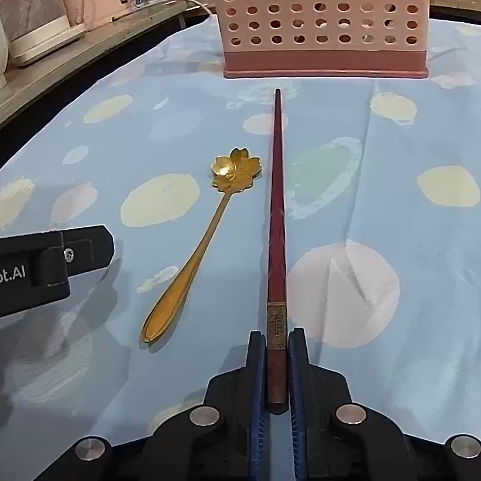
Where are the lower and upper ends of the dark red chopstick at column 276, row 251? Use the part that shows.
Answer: column 276, row 414 and column 277, row 89
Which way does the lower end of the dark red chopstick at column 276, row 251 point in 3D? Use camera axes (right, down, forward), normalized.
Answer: (-0.07, 0.69, -0.72)
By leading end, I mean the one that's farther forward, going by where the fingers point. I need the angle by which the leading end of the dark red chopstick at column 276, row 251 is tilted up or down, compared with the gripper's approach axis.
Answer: 31° up
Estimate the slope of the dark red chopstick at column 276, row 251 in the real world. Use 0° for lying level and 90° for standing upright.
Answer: 2°
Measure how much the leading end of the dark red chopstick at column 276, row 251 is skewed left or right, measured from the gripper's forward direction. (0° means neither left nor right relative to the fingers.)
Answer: 0°
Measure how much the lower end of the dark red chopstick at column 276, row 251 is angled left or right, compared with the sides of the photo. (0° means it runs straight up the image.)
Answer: 0°
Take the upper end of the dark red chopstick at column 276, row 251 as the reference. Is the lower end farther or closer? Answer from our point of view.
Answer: closer
